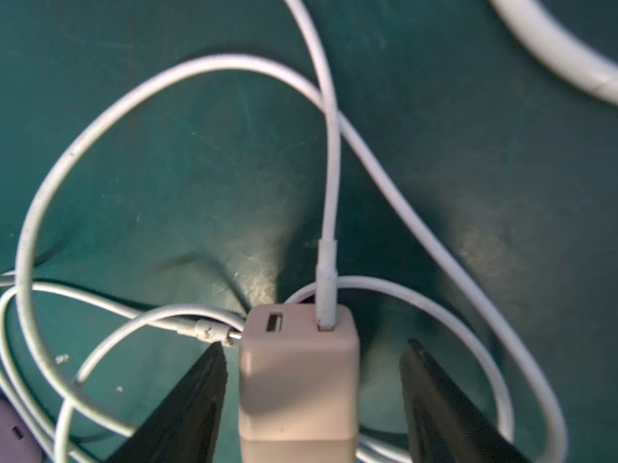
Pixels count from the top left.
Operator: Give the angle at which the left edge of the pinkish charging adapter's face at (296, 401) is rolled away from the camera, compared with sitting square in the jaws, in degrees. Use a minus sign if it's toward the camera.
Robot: 0
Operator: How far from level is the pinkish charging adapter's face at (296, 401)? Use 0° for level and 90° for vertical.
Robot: 14°
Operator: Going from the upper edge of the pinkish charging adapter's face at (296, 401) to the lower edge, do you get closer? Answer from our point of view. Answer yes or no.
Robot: no
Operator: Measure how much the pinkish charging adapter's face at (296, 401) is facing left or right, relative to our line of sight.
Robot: left by 3°
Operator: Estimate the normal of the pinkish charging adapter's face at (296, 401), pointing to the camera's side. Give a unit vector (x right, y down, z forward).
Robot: x=0.00, y=0.19, z=-0.98
